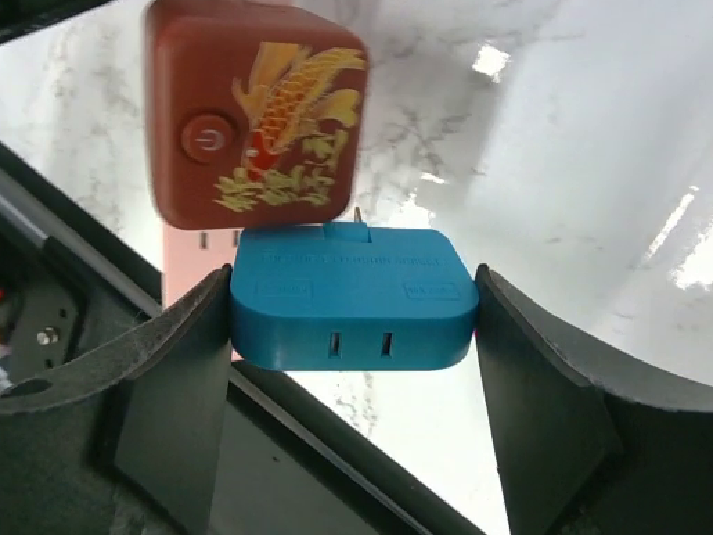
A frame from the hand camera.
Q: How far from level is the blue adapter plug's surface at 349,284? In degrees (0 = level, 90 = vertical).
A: 80°
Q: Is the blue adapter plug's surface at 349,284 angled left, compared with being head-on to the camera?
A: no
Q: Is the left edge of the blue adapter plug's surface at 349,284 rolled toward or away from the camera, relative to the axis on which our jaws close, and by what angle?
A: toward by 5°
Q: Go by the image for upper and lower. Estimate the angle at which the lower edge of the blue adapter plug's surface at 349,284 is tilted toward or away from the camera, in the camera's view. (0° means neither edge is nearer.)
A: toward by 58°
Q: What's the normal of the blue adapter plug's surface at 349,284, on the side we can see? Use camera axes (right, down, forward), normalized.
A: [0.08, -0.86, -0.50]
